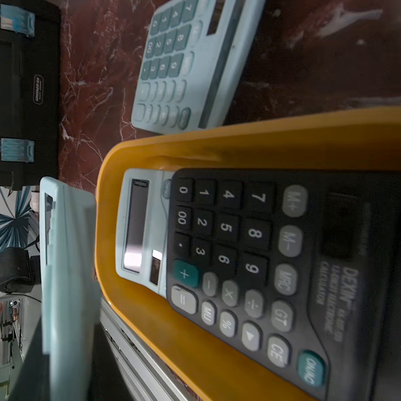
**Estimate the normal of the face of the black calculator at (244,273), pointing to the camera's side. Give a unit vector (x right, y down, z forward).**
[-0.48, 0.07, -0.87]

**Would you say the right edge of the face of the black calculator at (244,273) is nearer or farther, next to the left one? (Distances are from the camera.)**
nearer

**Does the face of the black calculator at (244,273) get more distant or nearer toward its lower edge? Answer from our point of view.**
more distant

